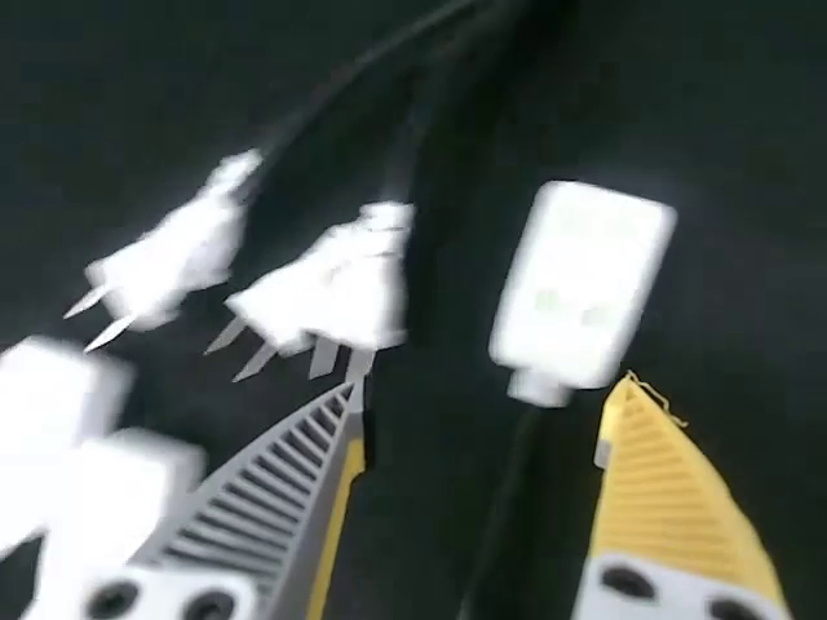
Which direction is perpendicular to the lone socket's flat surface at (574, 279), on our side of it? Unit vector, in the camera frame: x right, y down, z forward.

(-0.26, 0.01, -0.97)

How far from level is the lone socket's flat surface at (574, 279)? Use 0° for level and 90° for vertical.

12 degrees.

